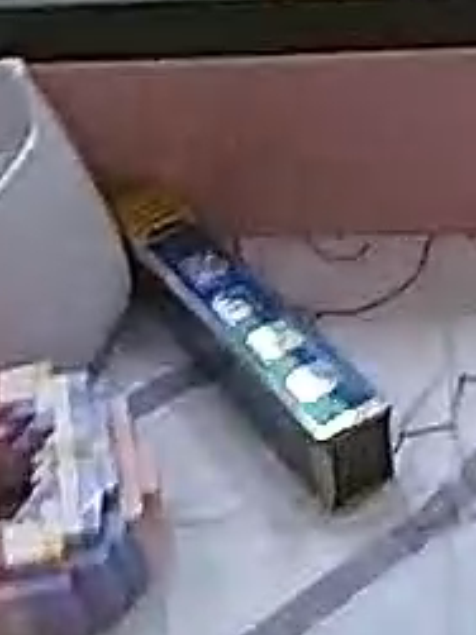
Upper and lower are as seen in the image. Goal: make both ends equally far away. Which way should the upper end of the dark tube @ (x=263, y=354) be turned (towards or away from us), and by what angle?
Turn it 36° towards us.

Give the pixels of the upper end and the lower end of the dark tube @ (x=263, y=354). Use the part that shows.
(x=142, y=223) and (x=385, y=484)

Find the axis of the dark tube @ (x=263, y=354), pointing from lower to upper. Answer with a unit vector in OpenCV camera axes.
x=-0.54, y=-0.59, z=0.60

